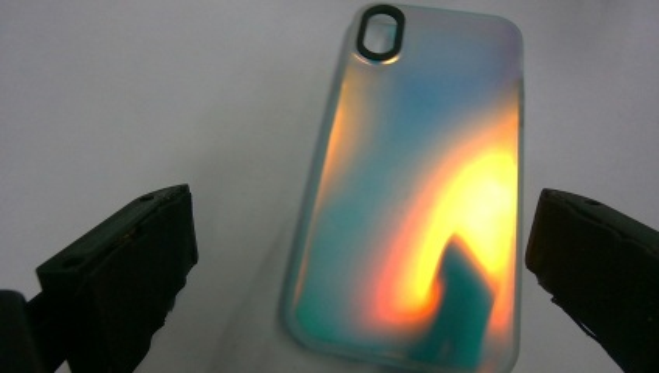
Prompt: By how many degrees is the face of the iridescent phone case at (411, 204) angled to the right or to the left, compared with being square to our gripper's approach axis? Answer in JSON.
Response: {"direction": "none", "degrees": 0}

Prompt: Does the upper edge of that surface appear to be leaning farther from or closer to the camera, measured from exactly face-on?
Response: Farther.

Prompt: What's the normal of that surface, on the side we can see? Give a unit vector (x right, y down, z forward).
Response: [-0.01, -0.35, -0.94]

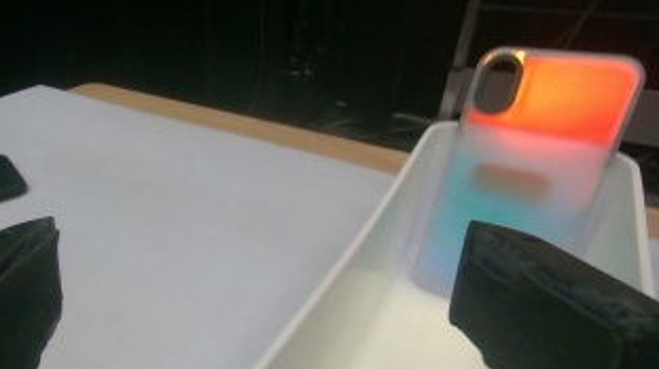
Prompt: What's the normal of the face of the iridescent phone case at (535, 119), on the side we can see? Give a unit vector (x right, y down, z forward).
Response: [-0.31, 0.10, -0.94]

